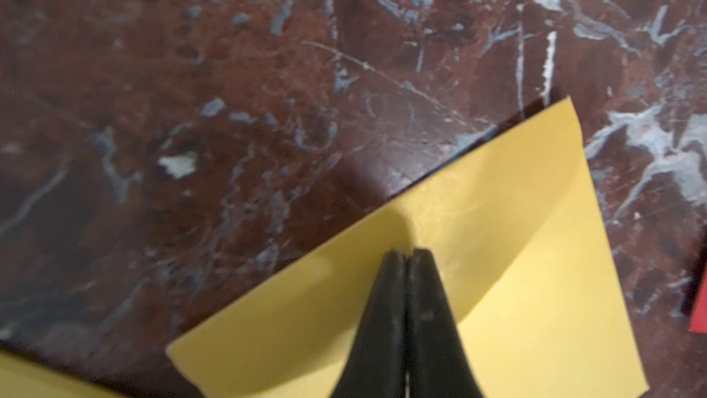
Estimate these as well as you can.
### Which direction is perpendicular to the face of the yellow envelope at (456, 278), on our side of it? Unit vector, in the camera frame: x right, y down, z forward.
(0.21, 0.42, -0.88)

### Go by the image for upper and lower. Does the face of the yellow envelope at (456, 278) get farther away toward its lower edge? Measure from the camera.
Yes

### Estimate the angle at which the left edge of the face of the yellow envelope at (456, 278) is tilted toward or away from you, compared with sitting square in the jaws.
Toward by 19 deg

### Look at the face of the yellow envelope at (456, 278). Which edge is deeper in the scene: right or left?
Right

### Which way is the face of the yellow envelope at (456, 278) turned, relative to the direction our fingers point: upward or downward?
Up

